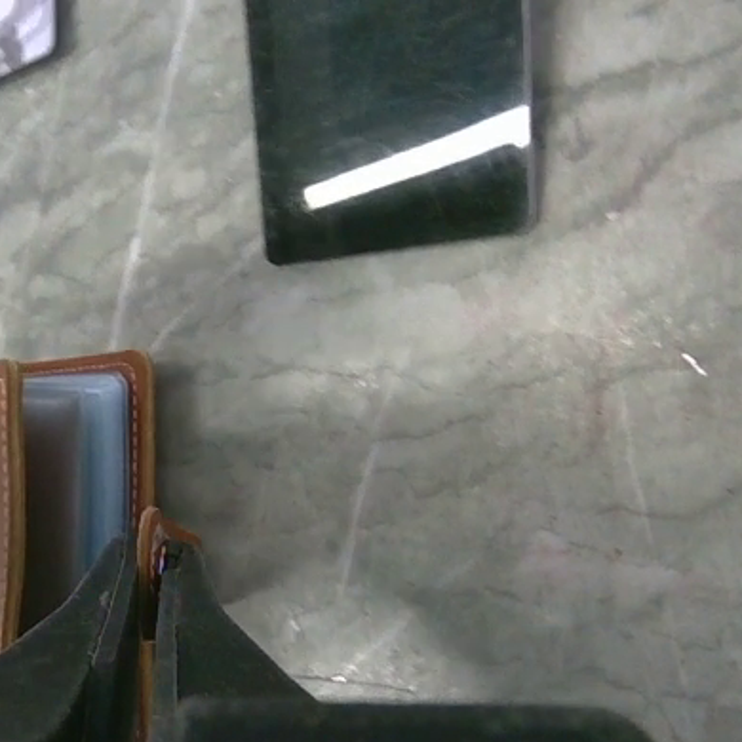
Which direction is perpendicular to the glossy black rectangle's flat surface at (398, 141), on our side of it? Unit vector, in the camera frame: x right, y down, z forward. x=-0.53, y=0.09, z=-0.84
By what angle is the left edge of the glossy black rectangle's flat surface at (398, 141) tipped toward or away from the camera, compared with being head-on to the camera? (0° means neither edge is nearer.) away by 31 deg
